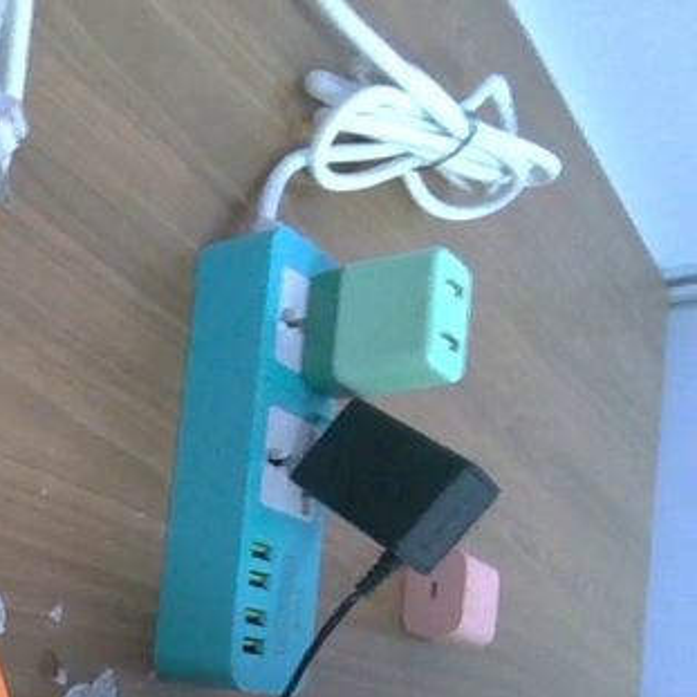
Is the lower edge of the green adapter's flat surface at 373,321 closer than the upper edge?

yes

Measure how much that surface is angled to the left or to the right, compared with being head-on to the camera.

29° left

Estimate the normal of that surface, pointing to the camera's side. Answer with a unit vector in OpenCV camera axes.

(-0.47, -0.33, -0.82)

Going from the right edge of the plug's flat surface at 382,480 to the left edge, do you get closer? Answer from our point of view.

no

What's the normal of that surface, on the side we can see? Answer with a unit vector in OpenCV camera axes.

(-0.47, -0.46, -0.75)

